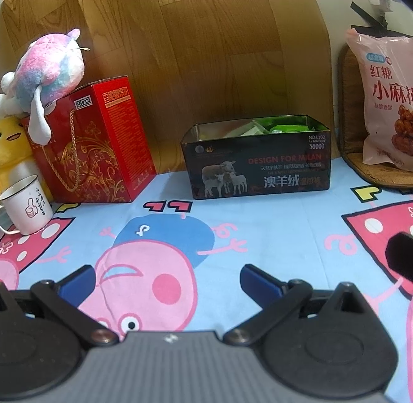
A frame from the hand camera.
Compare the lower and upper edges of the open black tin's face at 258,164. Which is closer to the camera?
The upper edge
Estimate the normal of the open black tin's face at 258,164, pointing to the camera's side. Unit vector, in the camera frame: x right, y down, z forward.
x=-0.10, y=0.50, z=-0.86
